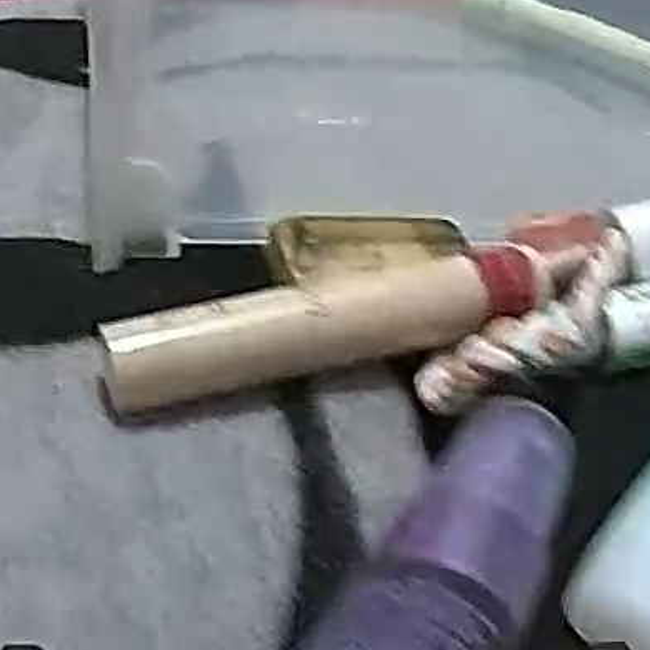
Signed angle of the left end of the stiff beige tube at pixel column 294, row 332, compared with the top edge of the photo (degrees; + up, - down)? -12
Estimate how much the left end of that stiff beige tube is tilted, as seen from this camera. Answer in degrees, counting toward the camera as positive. 18
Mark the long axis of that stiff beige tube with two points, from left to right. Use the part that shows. column 101, row 373 and column 487, row 293
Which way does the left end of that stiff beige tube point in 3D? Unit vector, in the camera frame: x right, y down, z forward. x=-0.92, y=0.19, z=-0.33
